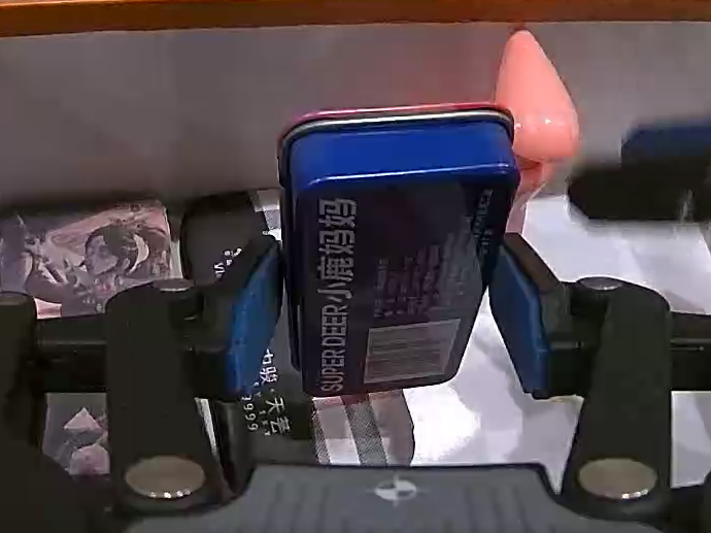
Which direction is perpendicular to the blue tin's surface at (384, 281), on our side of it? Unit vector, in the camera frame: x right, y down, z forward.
(0.15, 0.74, -0.65)
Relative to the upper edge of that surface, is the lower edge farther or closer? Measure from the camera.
farther
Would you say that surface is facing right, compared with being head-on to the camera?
yes
